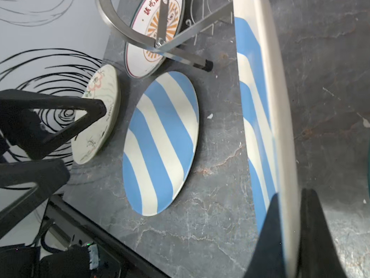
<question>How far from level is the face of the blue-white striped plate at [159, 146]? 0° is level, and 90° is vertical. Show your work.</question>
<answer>Normal (right, down, forward): x=-0.83, y=-0.09, z=-0.56
Up: x=-0.83, y=-0.09, z=-0.55
Result: 0 degrees.</answer>
